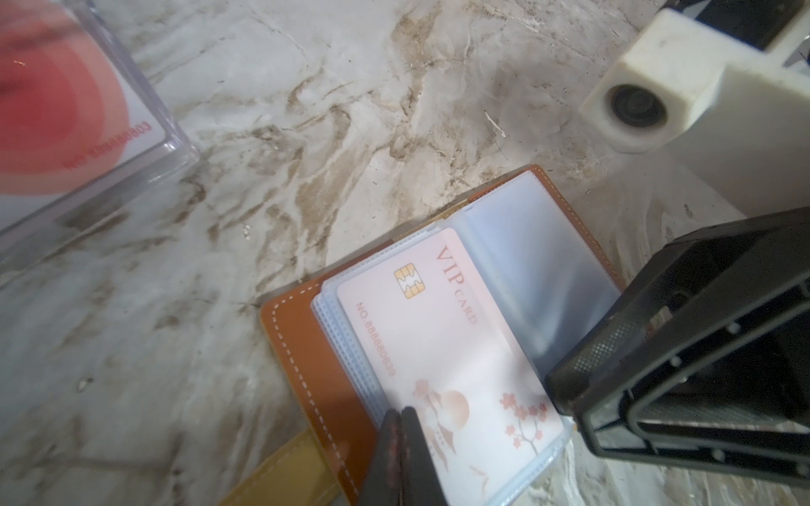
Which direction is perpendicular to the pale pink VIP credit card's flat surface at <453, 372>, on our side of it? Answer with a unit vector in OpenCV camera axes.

x=0.23, y=-0.30, z=-0.93

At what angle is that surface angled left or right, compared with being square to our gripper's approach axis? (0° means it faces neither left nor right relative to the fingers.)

Right by 16 deg

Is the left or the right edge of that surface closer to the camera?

The left edge

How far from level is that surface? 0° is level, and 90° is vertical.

4 deg

